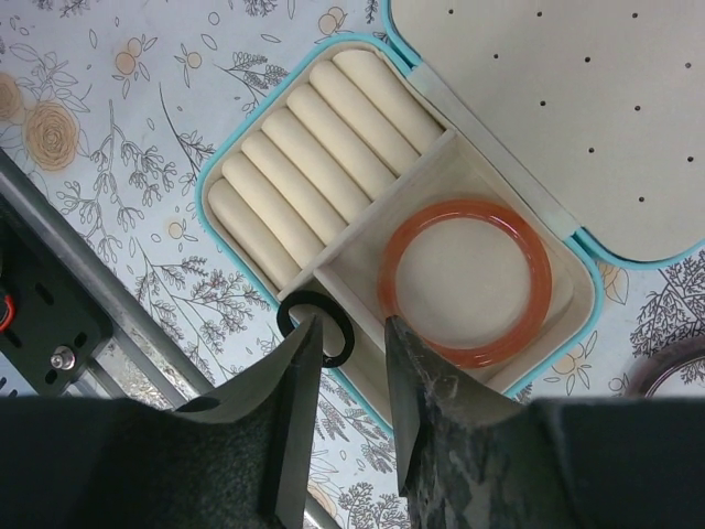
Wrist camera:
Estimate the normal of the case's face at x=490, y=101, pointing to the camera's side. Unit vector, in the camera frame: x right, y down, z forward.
(-0.23, 0.09, -0.97)
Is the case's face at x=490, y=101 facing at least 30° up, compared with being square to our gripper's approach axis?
Yes.
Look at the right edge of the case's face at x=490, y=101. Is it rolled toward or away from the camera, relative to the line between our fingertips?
Toward the camera.
